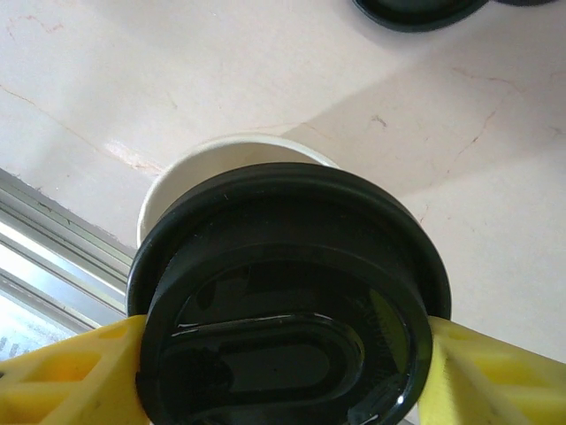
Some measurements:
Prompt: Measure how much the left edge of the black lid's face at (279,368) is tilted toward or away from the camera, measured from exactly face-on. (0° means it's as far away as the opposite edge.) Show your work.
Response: Normal (right, down, forward): x=0.04, y=0.30, z=-0.95
Result: 2° toward the camera

